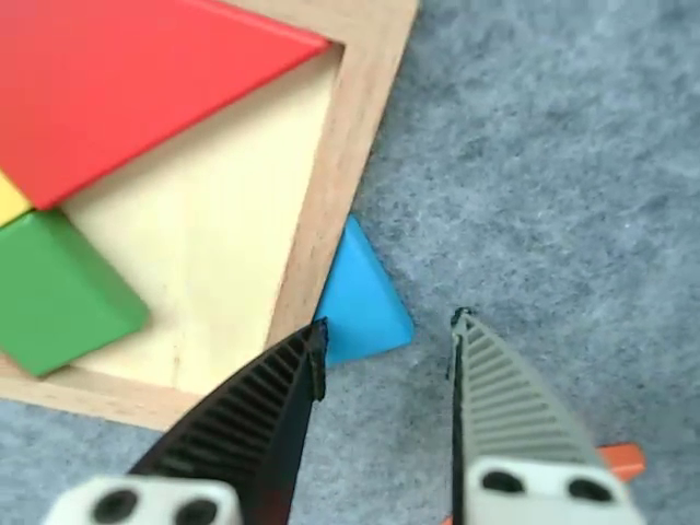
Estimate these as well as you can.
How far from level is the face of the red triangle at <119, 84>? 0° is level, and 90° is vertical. 1°
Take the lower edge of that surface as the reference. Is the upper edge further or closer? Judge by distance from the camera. closer
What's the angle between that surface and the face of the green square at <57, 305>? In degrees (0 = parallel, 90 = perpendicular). 1°
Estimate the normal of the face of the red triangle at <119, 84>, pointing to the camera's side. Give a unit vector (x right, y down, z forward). [-0.04, 0.50, -0.87]
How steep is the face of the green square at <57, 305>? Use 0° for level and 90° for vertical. 2°
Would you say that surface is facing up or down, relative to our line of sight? down
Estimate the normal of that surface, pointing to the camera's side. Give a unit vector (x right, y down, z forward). [-0.02, 0.51, -0.86]
